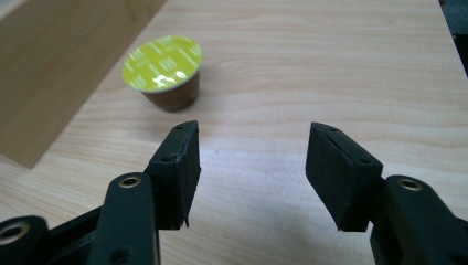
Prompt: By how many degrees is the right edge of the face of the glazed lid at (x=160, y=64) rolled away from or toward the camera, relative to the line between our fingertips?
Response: 6° toward

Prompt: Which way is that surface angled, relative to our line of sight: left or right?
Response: Left

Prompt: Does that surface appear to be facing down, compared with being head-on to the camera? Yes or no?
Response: No

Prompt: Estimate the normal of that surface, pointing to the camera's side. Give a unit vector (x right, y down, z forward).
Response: [-0.10, -0.55, -0.83]

